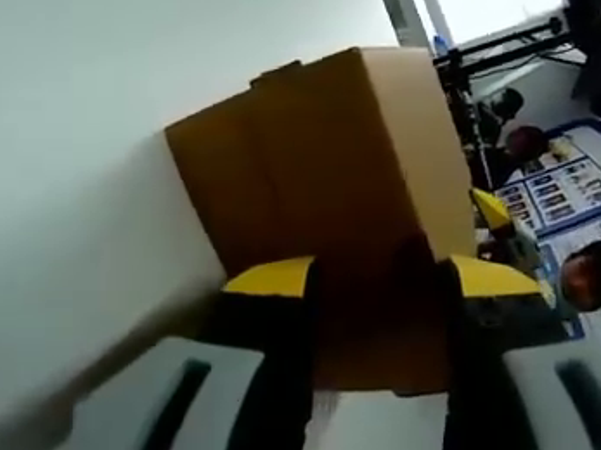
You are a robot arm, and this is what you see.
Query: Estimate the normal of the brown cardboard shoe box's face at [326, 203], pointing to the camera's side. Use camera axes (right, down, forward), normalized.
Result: [-0.39, 0.37, -0.84]
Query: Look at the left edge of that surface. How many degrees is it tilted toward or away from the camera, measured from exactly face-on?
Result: Away from the camera by 20°
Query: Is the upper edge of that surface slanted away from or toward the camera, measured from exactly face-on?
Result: Toward the camera
